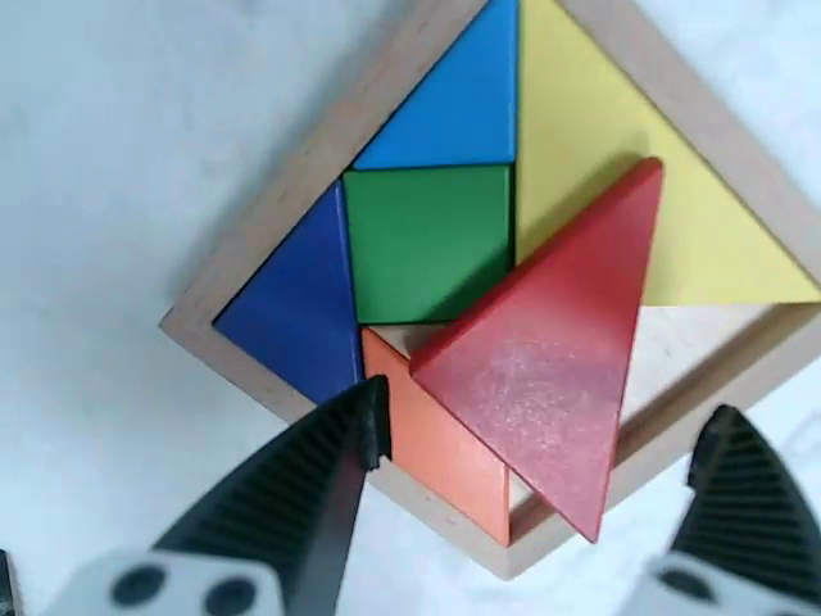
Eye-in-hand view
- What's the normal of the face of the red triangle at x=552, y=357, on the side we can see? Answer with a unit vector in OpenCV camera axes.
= (-0.05, 0.36, -0.93)
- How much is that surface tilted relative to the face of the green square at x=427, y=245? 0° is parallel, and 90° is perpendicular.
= 2°
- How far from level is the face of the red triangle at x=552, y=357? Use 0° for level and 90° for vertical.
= 2°
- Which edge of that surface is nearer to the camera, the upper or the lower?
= the upper edge
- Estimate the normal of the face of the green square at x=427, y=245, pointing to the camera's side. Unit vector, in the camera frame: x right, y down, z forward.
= (-0.04, 0.40, -0.92)
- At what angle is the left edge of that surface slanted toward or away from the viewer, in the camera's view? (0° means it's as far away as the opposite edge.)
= 1° away from the viewer
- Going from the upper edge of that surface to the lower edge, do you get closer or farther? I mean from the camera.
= farther
